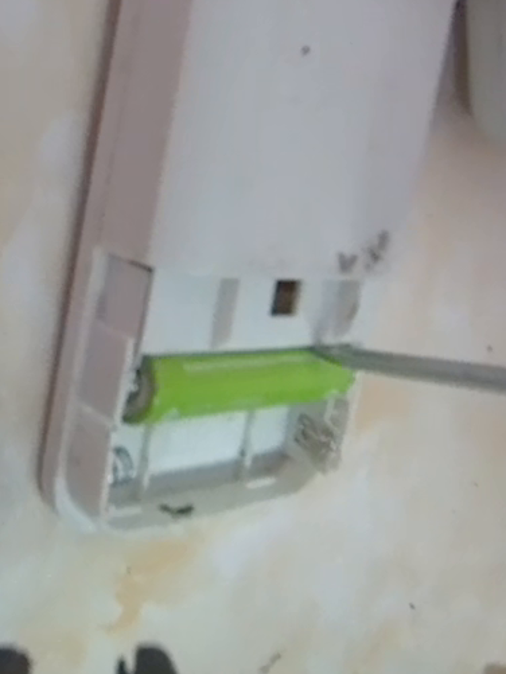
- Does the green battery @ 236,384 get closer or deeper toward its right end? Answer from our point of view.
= Deeper.
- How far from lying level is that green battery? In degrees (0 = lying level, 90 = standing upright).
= 1 deg.
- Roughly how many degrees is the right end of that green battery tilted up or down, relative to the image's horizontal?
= 6 deg up.
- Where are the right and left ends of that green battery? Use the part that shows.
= 354,372 and 122,396
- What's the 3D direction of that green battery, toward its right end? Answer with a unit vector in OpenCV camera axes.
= (0.66, -0.04, 0.75)
